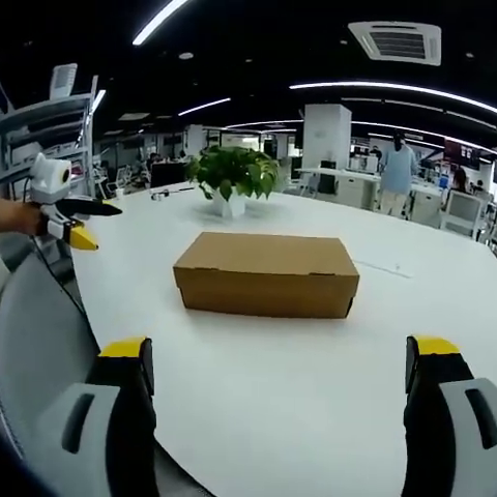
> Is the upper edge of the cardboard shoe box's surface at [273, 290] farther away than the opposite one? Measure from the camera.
Nope
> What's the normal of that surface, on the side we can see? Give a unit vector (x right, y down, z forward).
x=-0.16, y=0.47, z=-0.87
